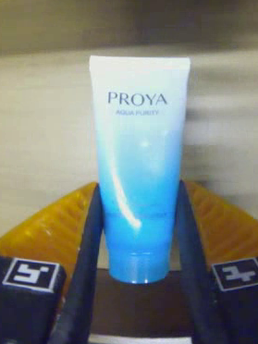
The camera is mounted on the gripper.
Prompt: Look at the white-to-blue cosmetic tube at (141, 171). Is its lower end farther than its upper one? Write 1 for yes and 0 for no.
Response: 1

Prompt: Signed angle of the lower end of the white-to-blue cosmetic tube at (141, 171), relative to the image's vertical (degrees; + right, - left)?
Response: -3

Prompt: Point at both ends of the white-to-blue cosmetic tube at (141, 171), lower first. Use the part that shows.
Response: (134, 282) and (148, 56)

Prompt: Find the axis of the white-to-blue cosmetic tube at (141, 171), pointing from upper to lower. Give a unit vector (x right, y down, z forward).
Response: [-0.04, 0.95, 0.30]

